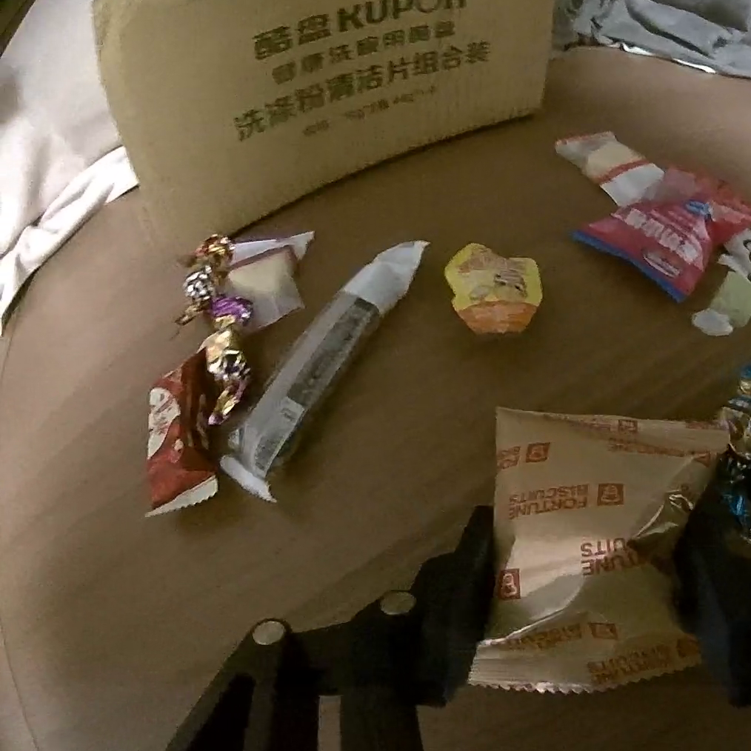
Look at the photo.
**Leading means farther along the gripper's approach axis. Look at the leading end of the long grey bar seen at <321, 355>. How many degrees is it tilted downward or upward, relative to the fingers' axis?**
Upward by 40 deg.

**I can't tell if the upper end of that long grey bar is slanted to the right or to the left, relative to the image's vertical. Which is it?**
To the right.

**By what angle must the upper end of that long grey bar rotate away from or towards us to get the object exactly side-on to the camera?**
Turn it towards us by 22 deg.

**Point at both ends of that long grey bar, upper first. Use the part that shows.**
<421, 238> and <235, 483>

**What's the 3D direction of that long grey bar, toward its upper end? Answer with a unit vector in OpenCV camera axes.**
[0.55, -0.75, 0.37]

